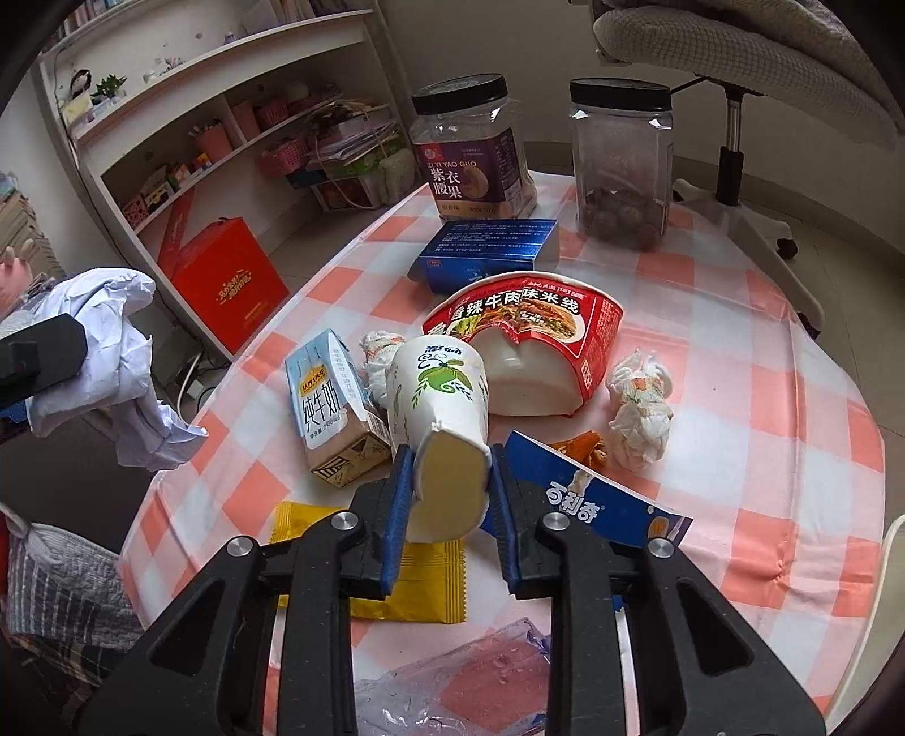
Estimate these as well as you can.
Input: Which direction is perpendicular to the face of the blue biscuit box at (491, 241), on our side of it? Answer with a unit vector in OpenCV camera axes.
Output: x=-0.35, y=-0.55, z=-0.76
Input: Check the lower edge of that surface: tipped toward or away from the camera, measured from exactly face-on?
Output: toward the camera
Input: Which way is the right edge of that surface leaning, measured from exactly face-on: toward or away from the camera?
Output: toward the camera
